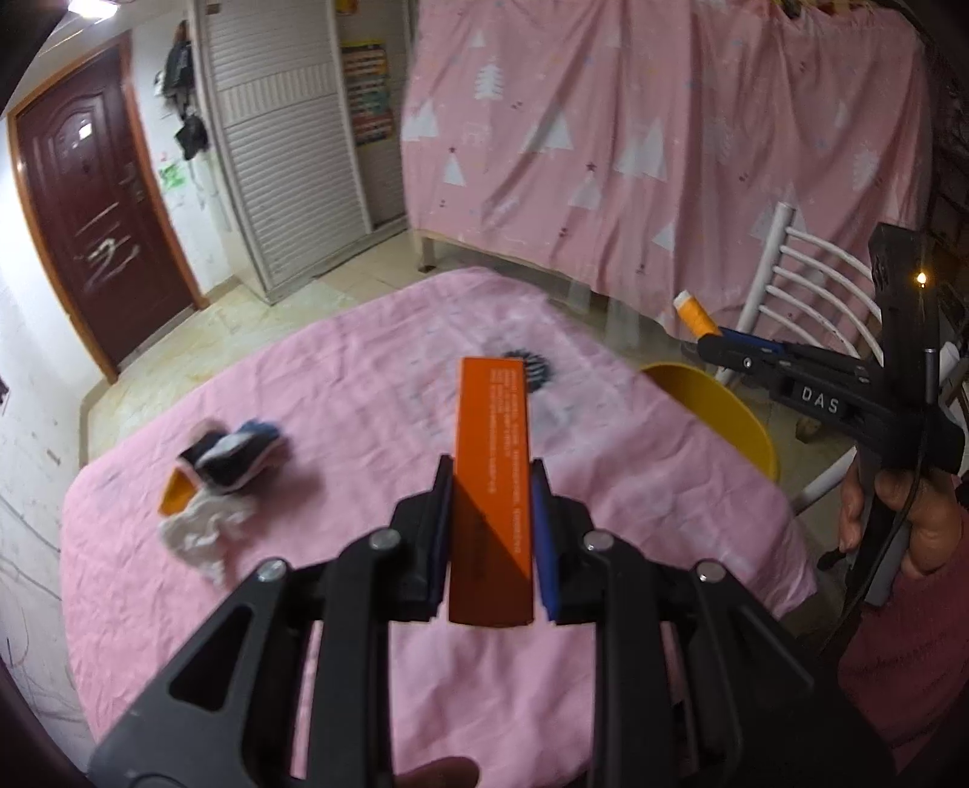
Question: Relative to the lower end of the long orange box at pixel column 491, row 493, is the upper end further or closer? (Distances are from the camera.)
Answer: further

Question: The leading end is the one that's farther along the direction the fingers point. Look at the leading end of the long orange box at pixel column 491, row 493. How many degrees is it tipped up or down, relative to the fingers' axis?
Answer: 36 degrees up

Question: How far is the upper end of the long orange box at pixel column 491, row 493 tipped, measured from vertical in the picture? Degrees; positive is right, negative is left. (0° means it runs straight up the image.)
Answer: 0

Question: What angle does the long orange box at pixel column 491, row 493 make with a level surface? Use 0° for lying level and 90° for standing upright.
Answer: 7 degrees

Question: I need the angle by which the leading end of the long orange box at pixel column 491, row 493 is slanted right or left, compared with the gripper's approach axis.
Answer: 0 degrees

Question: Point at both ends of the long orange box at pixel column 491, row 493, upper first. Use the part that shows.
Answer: column 491, row 357 and column 491, row 628

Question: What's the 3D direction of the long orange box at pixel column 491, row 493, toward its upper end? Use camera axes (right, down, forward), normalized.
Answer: (0.01, -0.80, 0.60)

